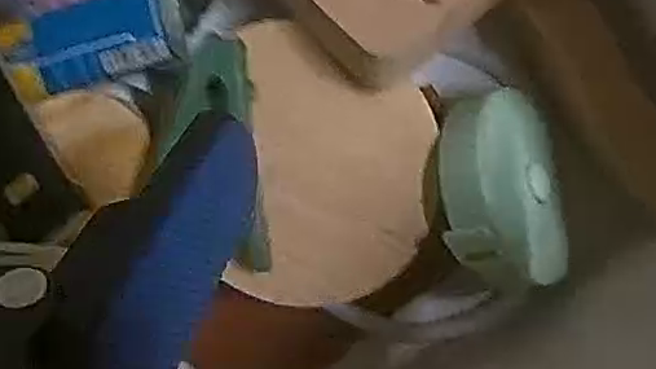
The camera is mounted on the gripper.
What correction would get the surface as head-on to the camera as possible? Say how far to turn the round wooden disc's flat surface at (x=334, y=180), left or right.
0°
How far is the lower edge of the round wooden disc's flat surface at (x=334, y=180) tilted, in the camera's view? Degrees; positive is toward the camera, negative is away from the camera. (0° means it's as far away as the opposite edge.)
-3
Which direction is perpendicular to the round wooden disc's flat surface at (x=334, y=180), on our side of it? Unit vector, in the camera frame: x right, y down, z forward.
[0.00, 0.05, -1.00]
